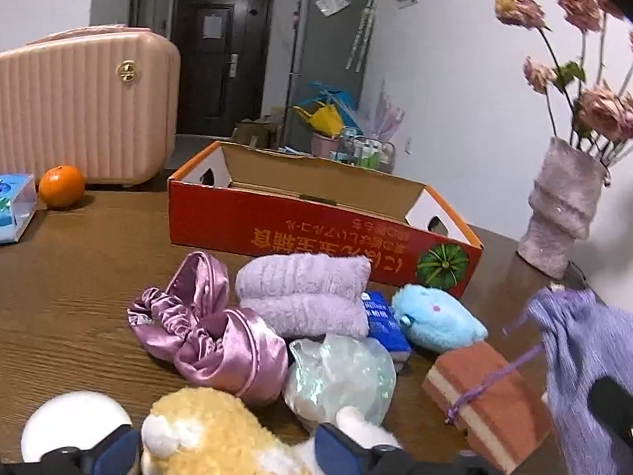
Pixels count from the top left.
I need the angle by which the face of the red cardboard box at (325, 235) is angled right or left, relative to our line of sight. 2° right
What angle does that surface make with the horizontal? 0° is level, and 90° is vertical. 87°
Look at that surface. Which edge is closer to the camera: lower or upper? the upper edge
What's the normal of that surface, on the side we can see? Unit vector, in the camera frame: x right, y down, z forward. (0.00, 0.45, -0.89)
